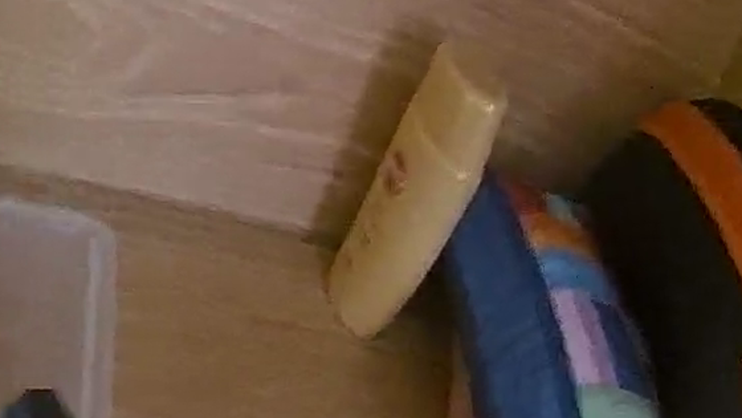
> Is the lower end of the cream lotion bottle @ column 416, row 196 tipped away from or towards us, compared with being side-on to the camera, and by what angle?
Away by 28°.
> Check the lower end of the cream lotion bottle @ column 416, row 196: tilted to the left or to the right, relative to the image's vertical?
Left.
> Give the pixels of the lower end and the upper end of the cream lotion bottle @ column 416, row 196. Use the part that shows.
column 346, row 331 and column 475, row 55
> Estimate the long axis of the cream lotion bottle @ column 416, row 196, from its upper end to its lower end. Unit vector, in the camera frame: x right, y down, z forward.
[-0.40, 0.78, 0.48]
